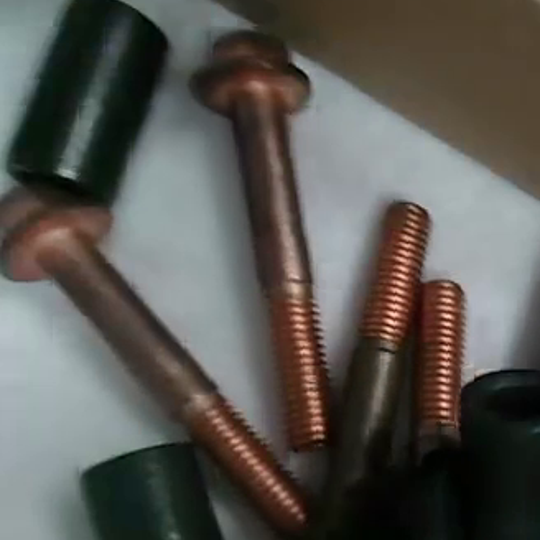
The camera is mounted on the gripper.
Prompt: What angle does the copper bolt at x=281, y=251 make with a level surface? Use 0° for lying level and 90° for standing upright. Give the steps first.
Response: Ends: upper x=242, y=31; lower x=315, y=448
Axis, lower to upper (right, down, forward): (-0.14, -0.96, 0.23)
Up: (-0.19, -0.27, -0.95)
Result: 4°.

